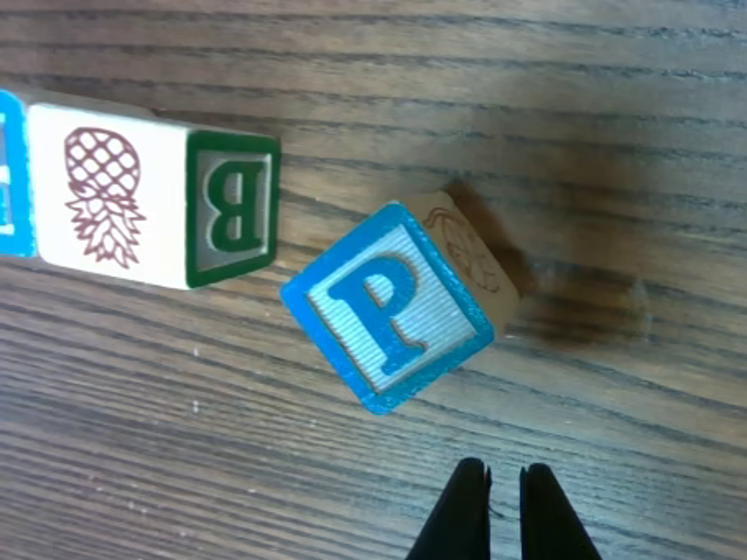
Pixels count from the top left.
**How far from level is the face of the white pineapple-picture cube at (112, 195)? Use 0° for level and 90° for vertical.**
2°

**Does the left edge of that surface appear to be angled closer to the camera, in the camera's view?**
nope

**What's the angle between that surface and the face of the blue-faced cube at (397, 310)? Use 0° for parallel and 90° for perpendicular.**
1°

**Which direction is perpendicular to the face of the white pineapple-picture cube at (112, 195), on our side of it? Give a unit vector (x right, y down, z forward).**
x=-0.36, y=0.20, z=-0.91

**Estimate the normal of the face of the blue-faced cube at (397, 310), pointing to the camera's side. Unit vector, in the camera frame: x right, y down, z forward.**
x=-0.37, y=0.18, z=-0.91

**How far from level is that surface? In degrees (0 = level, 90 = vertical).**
1°

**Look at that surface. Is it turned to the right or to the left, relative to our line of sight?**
left

